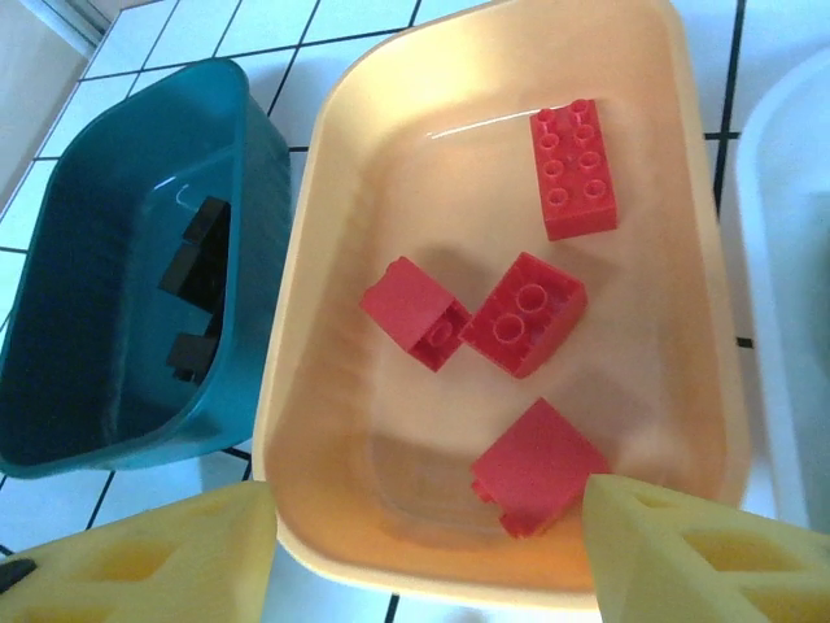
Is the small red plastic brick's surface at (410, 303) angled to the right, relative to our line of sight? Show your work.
Normal (right, down, forward): x=-0.40, y=-0.37, z=-0.84
Result: no
